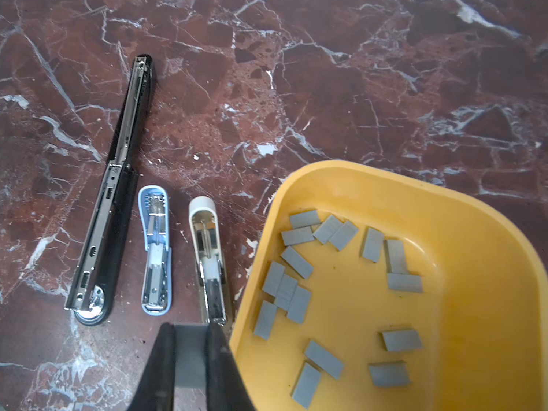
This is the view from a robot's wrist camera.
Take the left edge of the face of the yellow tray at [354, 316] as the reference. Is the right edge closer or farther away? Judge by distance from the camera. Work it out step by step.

Normal (right, down, forward): [0.18, -0.31, -0.94]
Result: farther away

